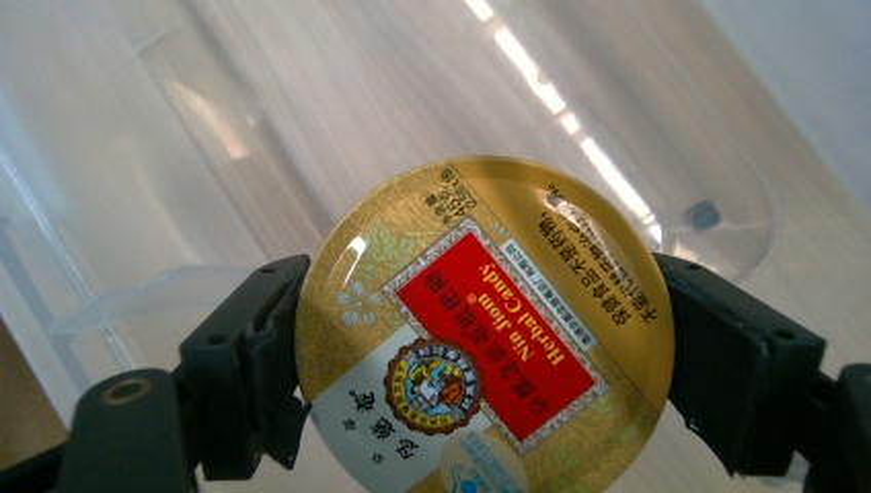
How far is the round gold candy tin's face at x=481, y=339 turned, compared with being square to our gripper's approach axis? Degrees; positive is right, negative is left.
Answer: -1
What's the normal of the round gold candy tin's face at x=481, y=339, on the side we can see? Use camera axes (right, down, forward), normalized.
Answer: (-0.01, -0.03, -1.00)
